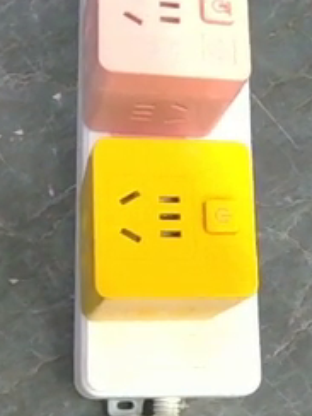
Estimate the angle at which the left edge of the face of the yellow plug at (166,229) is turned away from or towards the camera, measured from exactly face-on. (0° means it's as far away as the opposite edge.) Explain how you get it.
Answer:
Normal (right, down, forward): x=0.16, y=-0.27, z=-0.95
Result: 10 degrees towards.
